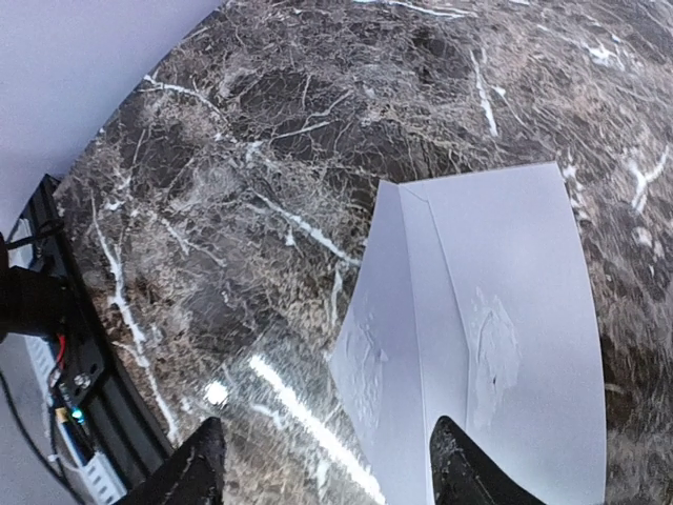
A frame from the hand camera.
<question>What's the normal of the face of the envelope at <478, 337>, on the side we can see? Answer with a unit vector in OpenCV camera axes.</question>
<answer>x=-0.27, y=-0.27, z=-0.93</answer>
